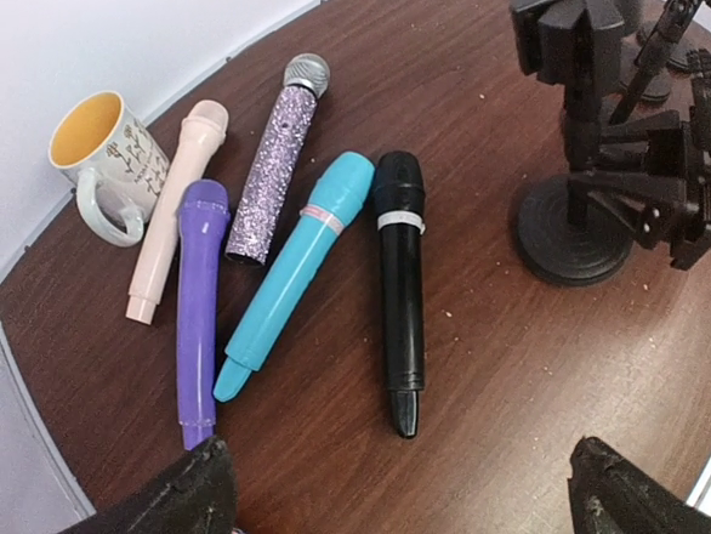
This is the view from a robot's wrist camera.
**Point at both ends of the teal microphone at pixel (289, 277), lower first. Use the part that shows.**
(220, 401) and (363, 157)

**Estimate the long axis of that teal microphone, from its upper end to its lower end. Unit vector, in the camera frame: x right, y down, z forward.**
[-0.48, 0.85, -0.21]

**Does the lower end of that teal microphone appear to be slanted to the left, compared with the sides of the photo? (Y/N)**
Y

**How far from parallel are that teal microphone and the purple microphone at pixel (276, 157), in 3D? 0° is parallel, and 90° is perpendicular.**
18 degrees.

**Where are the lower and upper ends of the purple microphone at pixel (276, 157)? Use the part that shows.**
(242, 261) and (317, 55)

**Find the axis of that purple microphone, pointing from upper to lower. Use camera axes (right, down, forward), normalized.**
[-0.20, 0.93, -0.30]

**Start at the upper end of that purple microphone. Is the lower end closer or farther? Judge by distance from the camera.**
Closer.

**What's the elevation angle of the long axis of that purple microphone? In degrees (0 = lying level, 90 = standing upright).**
3 degrees.

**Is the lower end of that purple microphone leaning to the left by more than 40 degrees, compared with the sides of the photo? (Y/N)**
N

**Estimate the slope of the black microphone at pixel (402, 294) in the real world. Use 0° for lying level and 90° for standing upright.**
4 degrees.

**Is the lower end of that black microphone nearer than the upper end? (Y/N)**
Y

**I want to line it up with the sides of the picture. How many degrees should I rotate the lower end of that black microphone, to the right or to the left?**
Turn it left by 2 degrees.

